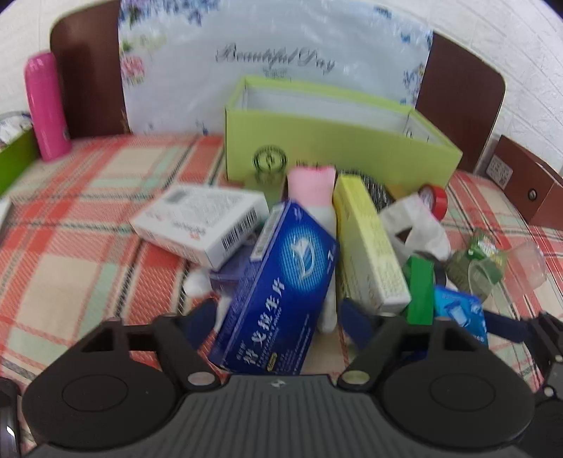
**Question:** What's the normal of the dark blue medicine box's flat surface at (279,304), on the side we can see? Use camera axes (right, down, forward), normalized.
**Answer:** (0.64, -0.18, -0.74)

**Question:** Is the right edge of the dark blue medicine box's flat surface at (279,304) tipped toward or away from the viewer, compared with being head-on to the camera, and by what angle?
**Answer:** 40° away from the viewer.

